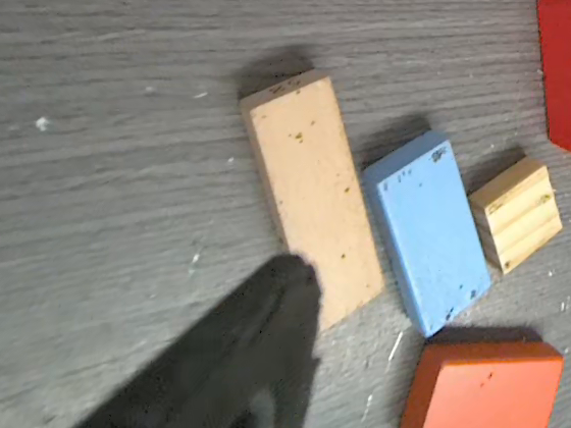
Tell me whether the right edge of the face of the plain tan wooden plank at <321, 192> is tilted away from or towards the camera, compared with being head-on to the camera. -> away
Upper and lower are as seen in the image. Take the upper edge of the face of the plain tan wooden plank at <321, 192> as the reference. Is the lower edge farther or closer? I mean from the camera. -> farther
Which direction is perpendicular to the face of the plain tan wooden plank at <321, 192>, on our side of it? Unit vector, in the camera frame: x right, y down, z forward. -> [0.28, 0.32, -0.90]
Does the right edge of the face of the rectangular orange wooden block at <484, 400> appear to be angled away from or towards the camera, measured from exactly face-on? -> away
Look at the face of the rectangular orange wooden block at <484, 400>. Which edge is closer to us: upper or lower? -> upper
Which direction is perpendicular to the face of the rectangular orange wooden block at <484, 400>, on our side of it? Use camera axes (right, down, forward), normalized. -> [0.28, 0.32, -0.90]
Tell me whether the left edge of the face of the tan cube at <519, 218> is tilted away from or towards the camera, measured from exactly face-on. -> towards
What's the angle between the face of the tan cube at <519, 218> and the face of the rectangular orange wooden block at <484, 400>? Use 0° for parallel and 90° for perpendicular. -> 2 degrees
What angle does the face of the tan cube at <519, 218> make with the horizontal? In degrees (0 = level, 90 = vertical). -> 2 degrees
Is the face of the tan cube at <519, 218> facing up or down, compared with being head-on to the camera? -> down
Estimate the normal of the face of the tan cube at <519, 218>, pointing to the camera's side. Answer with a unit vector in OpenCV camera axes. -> [0.27, 0.30, -0.91]
